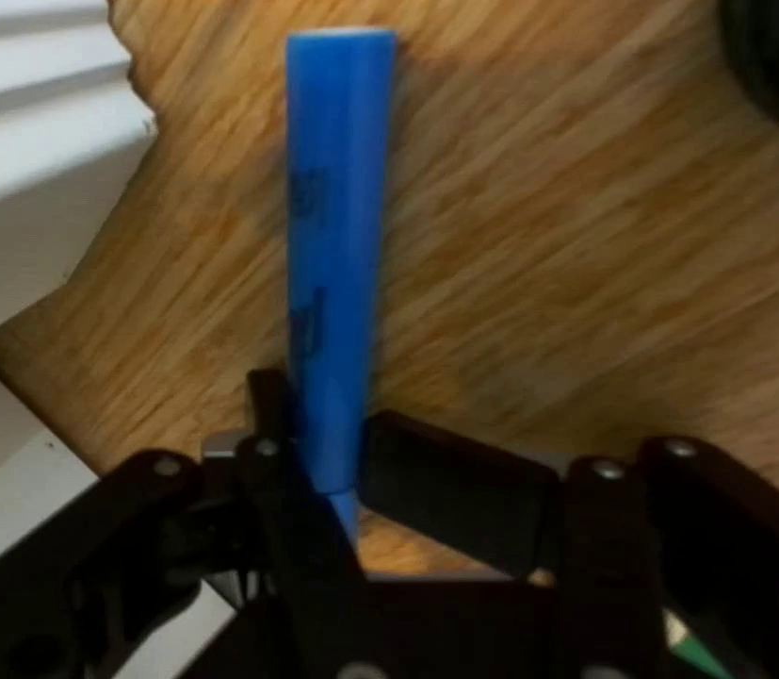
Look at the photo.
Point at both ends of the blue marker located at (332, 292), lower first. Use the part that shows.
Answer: (329, 541) and (337, 28)
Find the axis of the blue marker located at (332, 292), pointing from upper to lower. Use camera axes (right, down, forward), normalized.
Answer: x=-0.05, y=0.89, z=0.45
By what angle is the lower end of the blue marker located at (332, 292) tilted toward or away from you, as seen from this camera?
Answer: Away from me by 26 degrees
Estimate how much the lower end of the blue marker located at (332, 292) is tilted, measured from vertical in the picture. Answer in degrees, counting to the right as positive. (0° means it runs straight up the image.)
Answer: -1
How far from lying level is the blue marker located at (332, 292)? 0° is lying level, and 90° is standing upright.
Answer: 2 degrees
